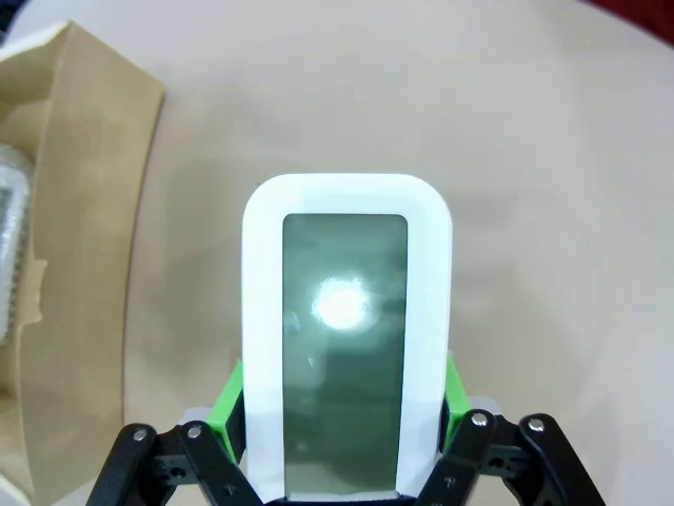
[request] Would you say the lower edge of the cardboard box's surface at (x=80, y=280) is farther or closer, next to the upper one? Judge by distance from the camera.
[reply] Farther.
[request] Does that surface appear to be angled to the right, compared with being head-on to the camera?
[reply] Yes.
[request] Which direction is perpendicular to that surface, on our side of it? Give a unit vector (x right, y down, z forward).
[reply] x=0.97, y=0.19, z=-0.13
